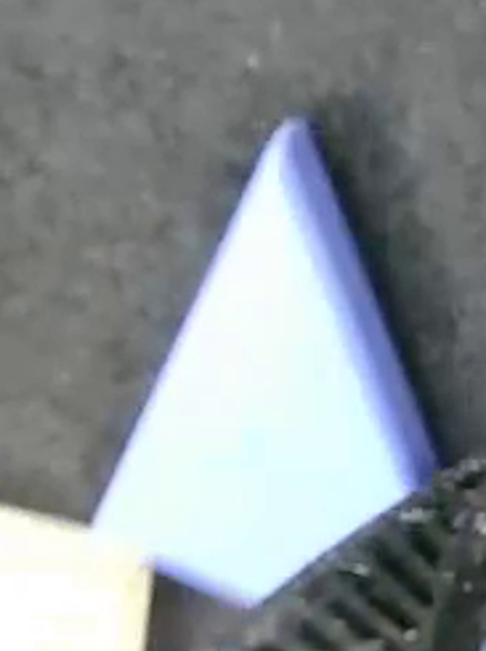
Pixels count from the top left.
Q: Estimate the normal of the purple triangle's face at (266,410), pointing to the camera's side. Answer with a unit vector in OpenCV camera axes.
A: x=-0.34, y=0.43, z=-0.83
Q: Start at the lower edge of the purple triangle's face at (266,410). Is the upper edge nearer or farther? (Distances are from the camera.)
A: Nearer.
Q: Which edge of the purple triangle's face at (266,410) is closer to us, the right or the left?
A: Right.
